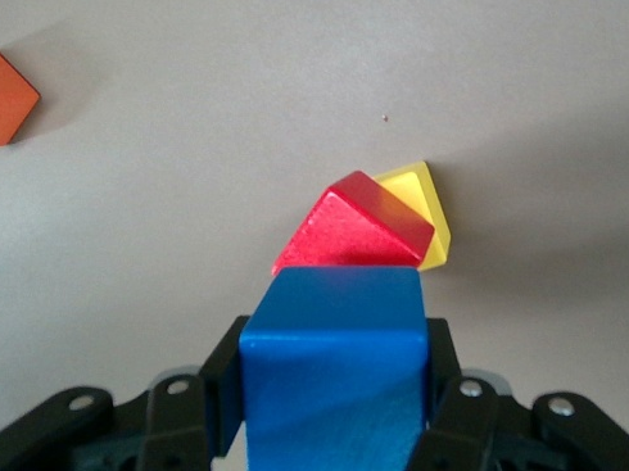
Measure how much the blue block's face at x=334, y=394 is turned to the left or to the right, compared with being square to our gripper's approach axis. To the left by 2°.
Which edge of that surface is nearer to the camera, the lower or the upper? The upper edge.
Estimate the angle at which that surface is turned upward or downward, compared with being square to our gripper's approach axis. 0°.
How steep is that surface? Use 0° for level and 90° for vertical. 11°.
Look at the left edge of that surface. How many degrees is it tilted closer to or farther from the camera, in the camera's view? Farther from the camera by 6°.
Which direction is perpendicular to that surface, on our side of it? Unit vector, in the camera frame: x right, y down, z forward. x=-0.14, y=0.26, z=-0.96
